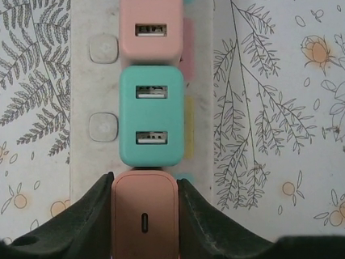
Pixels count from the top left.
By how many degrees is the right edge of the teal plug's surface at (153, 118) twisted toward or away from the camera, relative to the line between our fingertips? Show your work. Normal (right, down, forward): (0.10, -0.09, -0.99)
Line between the fingertips: (1.00, 0.01, 0.07)
Result: 2° away from the camera.
